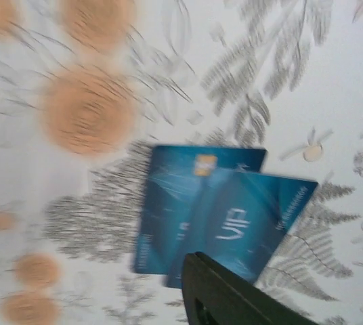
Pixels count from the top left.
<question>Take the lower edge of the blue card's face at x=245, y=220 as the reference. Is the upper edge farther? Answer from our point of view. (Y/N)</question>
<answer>N</answer>
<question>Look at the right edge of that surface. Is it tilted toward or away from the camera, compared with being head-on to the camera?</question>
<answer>away</answer>
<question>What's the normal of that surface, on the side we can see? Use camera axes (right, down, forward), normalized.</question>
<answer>(0.25, 0.49, -0.84)</answer>
